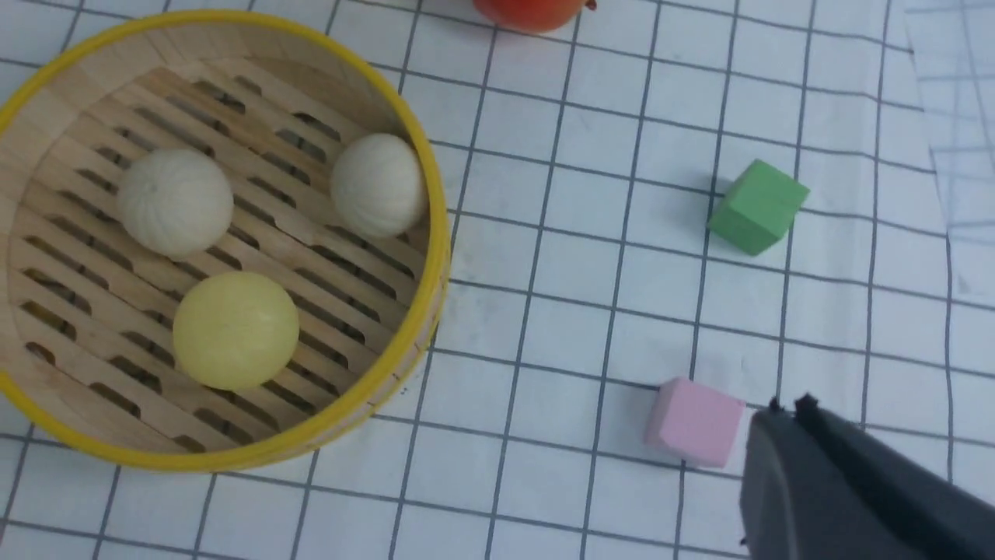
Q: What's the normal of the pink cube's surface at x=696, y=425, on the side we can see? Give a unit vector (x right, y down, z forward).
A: (0.02, -0.24, -0.97)
